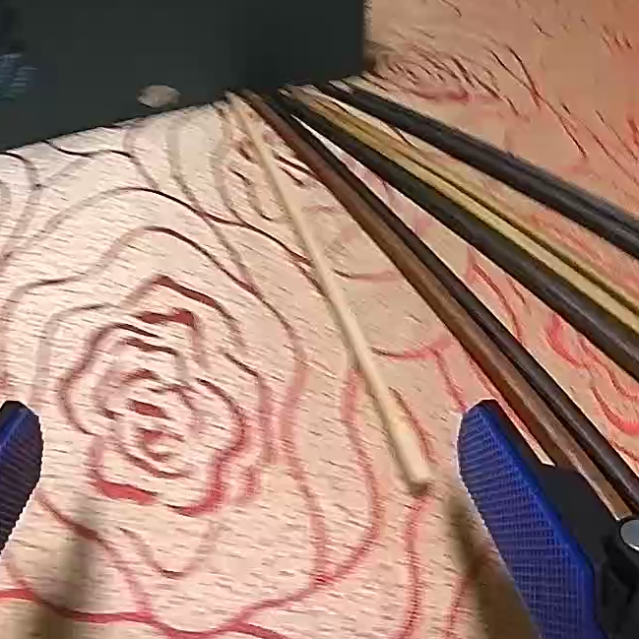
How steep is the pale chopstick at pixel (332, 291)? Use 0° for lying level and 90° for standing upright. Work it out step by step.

Ends: lower (427, 491); upper (232, 93)
Axis, upper to lower (right, down, forward): x=0.32, y=0.71, z=-0.62
Up: x=0.01, y=-0.64, z=-0.77
Result: 1°.

